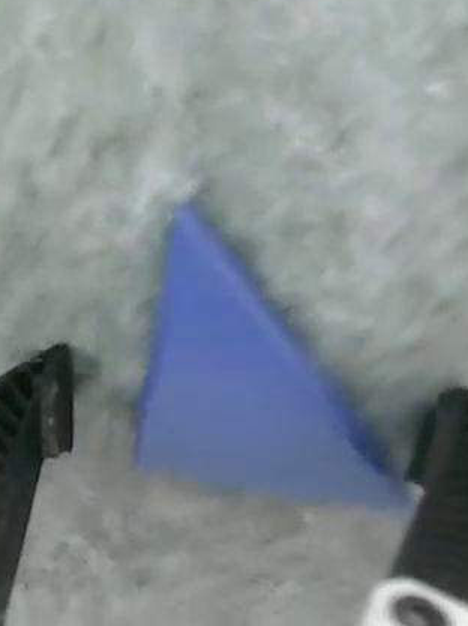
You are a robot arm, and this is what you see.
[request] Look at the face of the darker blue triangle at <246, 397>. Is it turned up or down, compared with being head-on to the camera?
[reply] down
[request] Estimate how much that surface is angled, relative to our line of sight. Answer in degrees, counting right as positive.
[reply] 6
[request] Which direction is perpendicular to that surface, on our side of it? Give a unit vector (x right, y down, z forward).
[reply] x=0.07, y=0.50, z=-0.86
